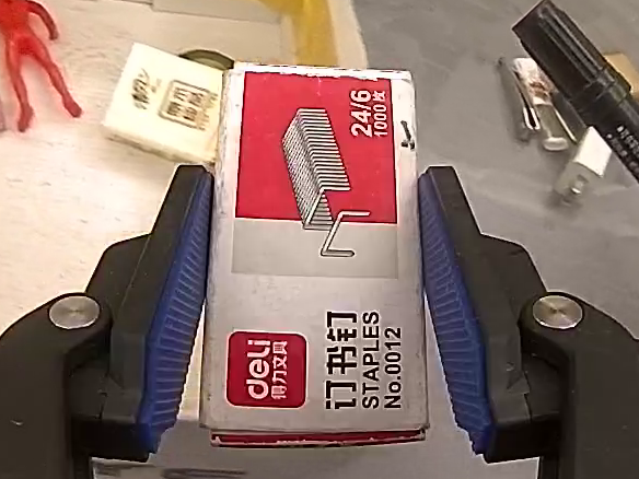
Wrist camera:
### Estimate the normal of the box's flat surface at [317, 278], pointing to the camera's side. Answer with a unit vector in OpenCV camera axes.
(0.12, -0.21, -0.97)

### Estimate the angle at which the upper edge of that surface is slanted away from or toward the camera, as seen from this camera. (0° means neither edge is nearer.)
9° away

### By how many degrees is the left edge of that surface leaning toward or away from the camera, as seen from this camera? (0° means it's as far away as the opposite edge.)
7° toward

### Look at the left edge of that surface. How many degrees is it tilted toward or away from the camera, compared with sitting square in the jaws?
5° toward

